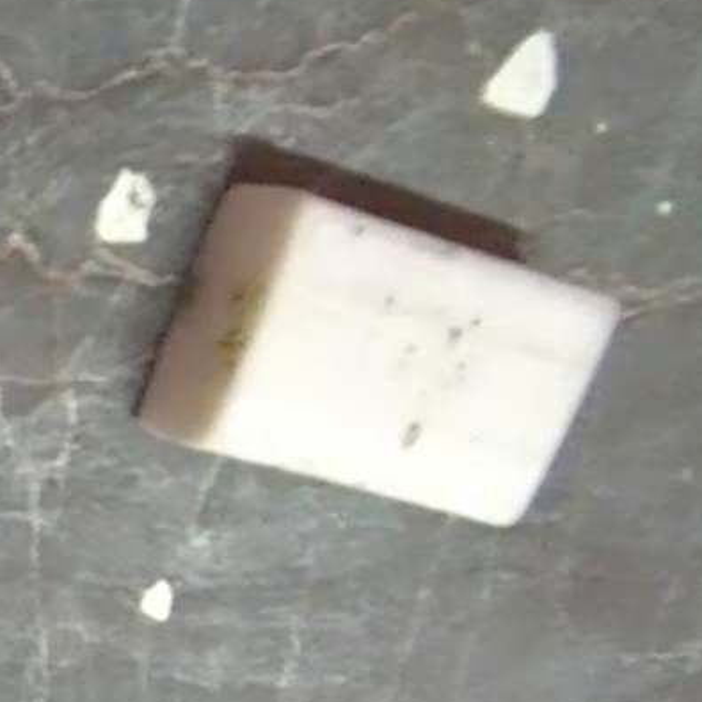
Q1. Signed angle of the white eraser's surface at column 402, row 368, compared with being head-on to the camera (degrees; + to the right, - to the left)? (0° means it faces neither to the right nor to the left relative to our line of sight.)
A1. 53

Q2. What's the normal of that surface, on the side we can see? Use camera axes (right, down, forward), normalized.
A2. (0.76, 0.23, -0.60)

